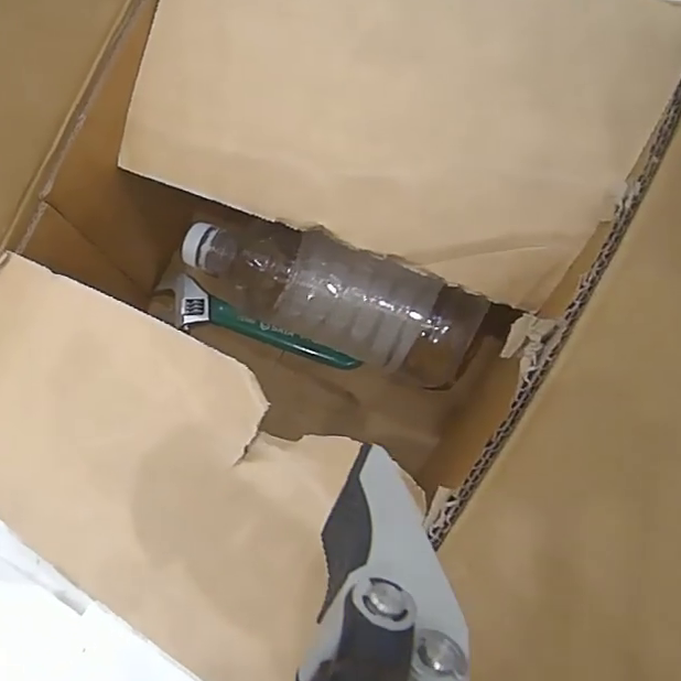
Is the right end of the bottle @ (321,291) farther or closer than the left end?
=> closer
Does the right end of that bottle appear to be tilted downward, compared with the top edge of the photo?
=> yes
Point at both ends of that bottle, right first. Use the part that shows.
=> (473,355) and (185,236)
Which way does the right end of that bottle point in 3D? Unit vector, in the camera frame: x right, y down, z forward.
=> x=0.87, y=0.44, z=-0.21
